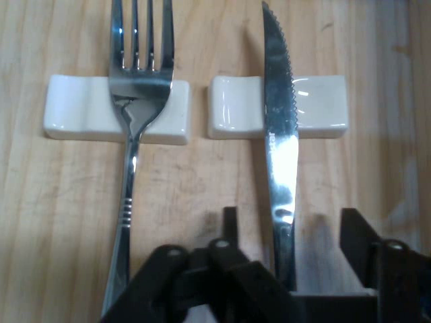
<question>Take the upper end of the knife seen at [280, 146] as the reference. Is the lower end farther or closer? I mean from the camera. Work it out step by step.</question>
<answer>Ends: lower [286, 289]; upper [276, 0]
Axis, upper to lower (right, down, forward): (0.01, 0.99, -0.16)
Result: Closer</answer>
